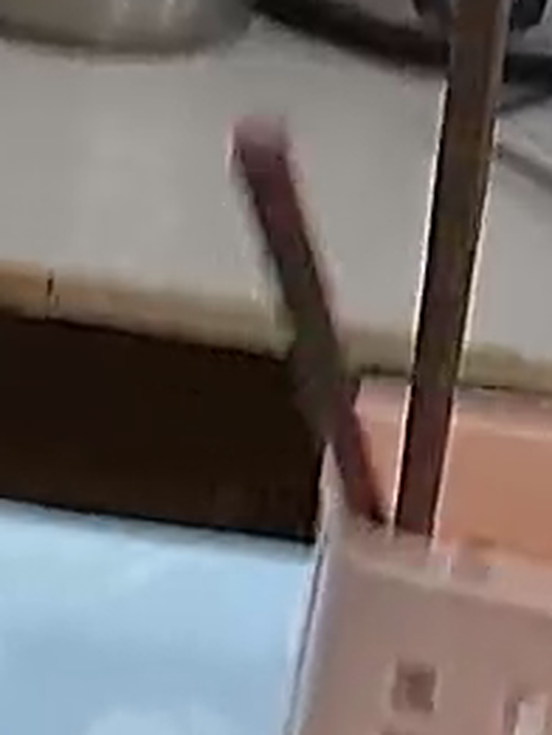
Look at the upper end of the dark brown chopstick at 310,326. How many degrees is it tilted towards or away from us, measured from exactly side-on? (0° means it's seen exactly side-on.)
Towards us by 33 deg.
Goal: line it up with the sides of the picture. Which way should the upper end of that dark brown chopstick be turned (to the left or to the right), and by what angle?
Turn it to the right by 15 deg.
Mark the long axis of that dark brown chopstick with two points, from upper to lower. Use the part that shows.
253,121 and 366,532
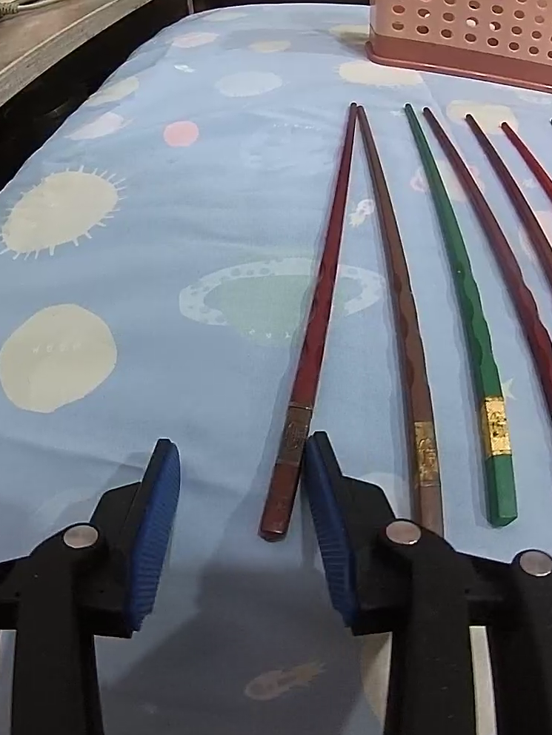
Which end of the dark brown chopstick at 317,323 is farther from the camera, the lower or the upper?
The upper end.
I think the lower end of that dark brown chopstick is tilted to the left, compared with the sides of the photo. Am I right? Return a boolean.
True
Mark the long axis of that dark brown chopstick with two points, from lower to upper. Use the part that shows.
268,540 and 353,104
